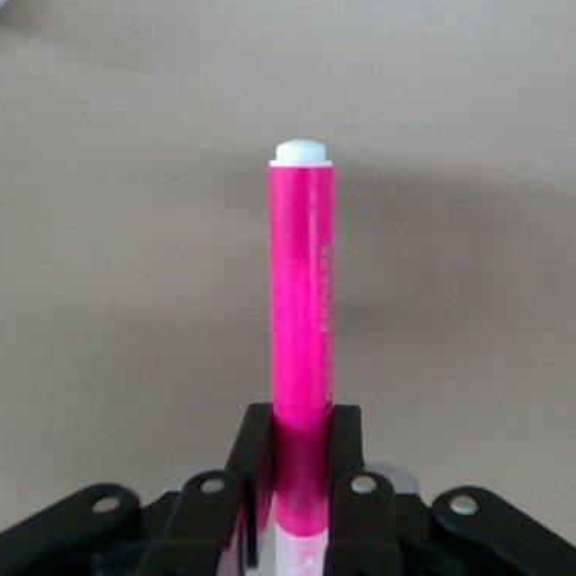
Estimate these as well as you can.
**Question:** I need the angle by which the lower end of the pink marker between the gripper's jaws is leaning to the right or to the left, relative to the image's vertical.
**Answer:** 0 deg.

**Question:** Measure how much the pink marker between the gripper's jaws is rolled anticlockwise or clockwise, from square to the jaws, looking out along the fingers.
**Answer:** 2 deg clockwise.

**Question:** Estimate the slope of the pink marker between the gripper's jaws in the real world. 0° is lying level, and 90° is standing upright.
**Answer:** 4 deg.

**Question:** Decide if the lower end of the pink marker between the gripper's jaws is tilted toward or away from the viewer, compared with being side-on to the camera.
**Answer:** Away from the viewer.

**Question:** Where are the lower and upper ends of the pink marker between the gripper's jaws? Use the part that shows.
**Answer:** (303, 574) and (301, 141)

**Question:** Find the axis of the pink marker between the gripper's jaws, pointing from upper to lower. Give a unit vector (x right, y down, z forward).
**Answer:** [0.01, 0.95, 0.30]

